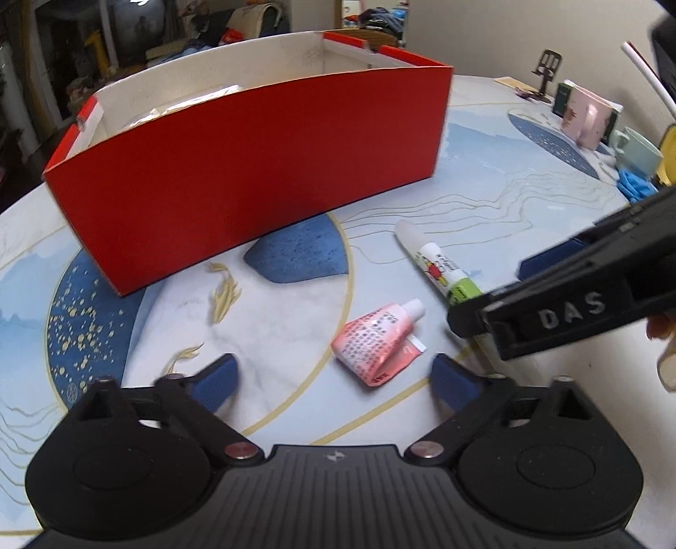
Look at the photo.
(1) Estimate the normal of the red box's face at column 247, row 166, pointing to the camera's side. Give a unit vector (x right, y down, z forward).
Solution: [0.50, 0.70, -0.50]
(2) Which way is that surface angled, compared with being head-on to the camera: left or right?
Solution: right
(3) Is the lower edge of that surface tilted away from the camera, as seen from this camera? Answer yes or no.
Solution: yes
